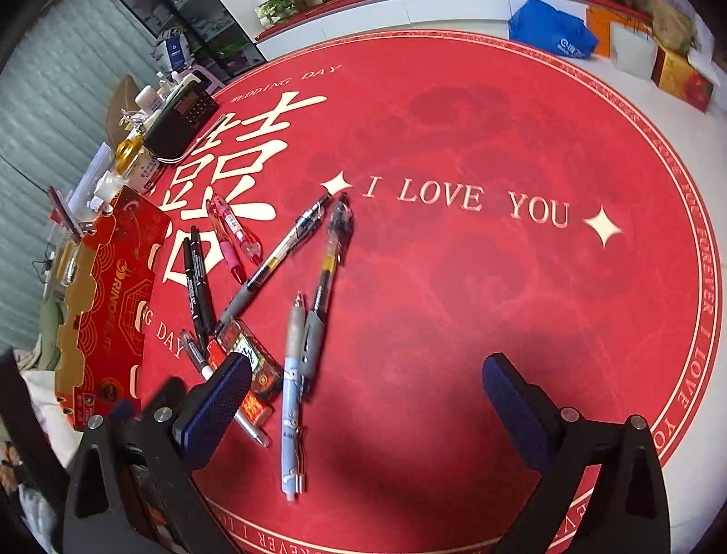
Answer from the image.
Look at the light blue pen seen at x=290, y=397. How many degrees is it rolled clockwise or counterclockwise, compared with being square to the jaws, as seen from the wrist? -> 1 deg clockwise
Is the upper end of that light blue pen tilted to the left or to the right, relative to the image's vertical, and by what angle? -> 2 deg to the right
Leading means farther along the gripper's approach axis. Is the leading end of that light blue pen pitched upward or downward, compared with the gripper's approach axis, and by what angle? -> 53 deg upward
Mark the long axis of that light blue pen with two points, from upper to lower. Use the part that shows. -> x=297, y=291 and x=291, y=502
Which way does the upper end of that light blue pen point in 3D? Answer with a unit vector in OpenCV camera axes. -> x=0.01, y=-0.93, z=0.37
